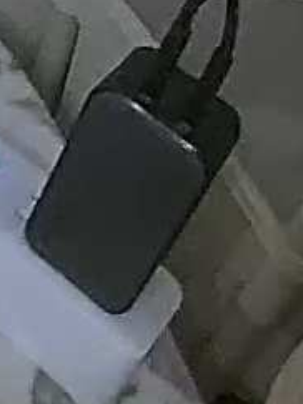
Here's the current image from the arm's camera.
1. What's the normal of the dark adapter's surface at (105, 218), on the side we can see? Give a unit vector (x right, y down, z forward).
[-0.34, 0.45, -0.82]
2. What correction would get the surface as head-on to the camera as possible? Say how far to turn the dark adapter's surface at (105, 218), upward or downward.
Turn it up by 30°
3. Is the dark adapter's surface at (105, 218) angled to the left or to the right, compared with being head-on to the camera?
Left
